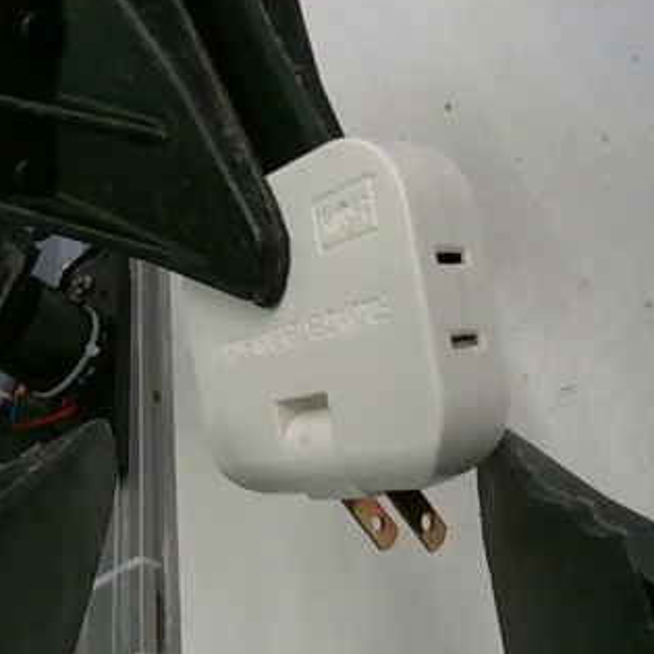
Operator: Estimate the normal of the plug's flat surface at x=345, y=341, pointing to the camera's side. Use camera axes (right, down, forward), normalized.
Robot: (-0.72, 0.09, -0.69)
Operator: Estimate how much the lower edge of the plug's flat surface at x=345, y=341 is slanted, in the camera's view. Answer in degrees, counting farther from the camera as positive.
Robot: 8
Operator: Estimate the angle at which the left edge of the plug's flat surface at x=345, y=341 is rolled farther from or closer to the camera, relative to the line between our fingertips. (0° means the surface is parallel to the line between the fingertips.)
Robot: 46 deg farther
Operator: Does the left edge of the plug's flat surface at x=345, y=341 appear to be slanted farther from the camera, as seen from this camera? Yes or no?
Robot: yes
